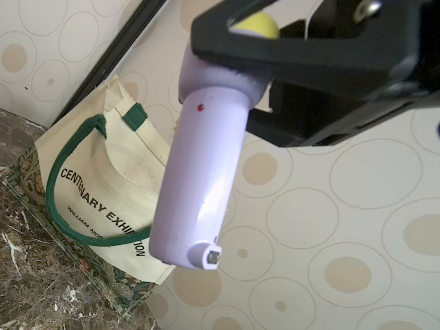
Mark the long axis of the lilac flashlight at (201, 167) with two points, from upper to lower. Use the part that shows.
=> (229, 44) and (178, 265)
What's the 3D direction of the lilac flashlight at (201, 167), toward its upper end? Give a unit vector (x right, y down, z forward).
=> x=0.18, y=-0.96, z=0.23
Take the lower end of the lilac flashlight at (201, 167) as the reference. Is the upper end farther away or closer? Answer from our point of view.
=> farther away
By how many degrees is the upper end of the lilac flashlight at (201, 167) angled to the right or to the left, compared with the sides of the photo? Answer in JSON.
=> {"direction": "right", "degrees": 13}
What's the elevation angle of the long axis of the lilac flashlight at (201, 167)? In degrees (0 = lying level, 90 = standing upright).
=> 47°
